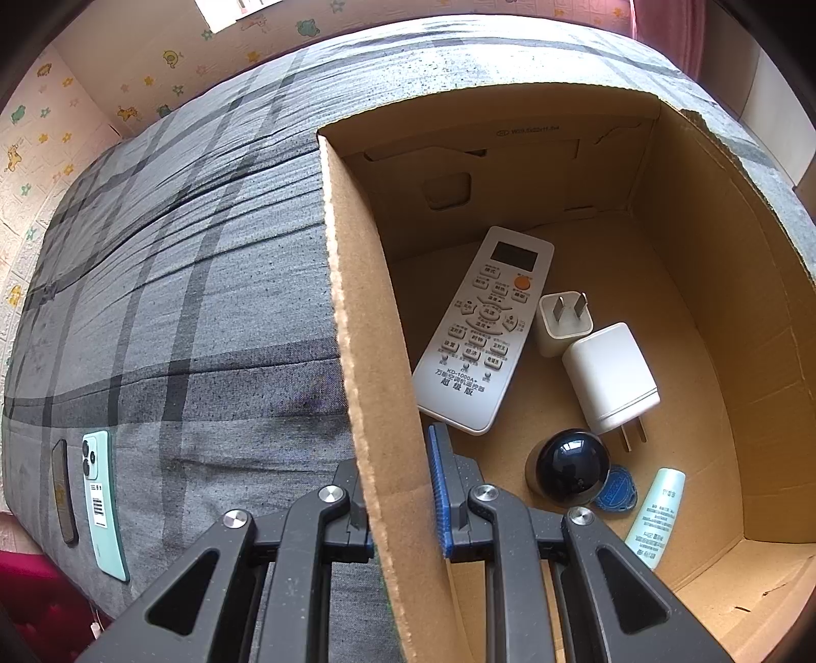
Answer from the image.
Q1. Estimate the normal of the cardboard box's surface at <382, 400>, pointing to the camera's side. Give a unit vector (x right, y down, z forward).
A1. x=0.90, y=-0.36, z=-0.26

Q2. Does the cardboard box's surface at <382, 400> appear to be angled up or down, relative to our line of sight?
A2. Up.

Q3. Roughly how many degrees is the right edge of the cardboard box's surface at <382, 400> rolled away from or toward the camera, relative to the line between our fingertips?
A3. 62 degrees away.

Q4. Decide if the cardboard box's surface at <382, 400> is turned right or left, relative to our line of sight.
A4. Right.

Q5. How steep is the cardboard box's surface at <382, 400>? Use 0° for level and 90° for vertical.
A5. 76 degrees.

